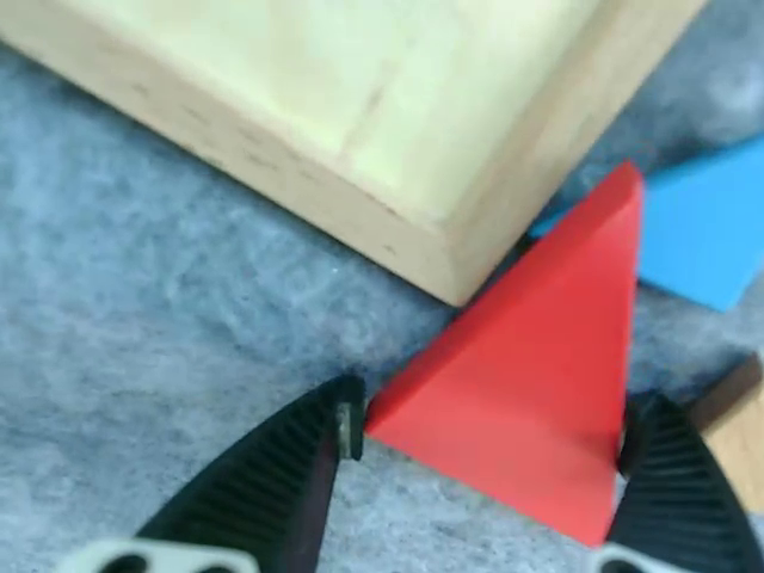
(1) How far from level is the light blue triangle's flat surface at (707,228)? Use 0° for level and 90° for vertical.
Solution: 6 degrees
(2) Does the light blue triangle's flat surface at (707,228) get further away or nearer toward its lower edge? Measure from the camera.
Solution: further away
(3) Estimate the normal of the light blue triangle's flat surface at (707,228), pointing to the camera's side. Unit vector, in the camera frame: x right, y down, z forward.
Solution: [-0.08, 0.40, -0.91]
